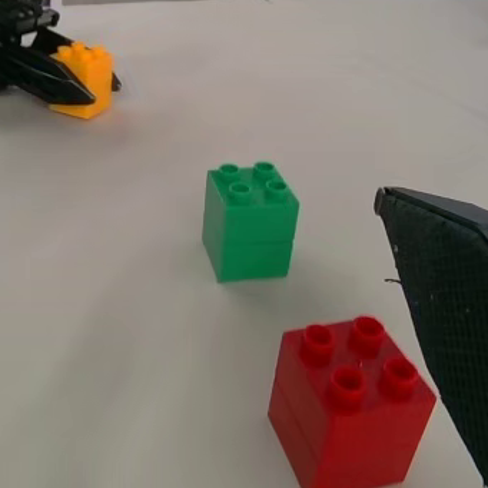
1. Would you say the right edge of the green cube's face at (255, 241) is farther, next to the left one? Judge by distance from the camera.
yes
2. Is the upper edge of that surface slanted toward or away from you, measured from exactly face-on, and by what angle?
toward by 37°
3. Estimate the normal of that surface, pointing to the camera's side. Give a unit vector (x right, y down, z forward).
x=0.27, y=0.58, z=-0.77
